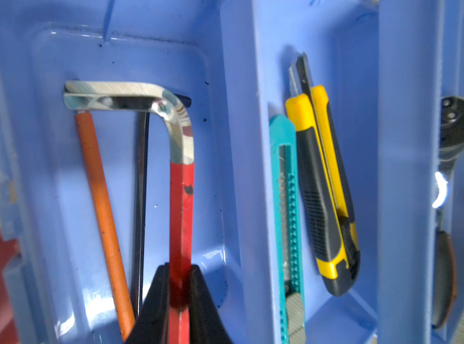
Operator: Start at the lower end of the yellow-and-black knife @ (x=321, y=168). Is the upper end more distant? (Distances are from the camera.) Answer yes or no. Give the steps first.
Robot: Ends: upper (x=297, y=56); lower (x=348, y=298)
Axis, lower to upper (right, down, forward): x=-0.27, y=-0.92, z=-0.29
Result: no
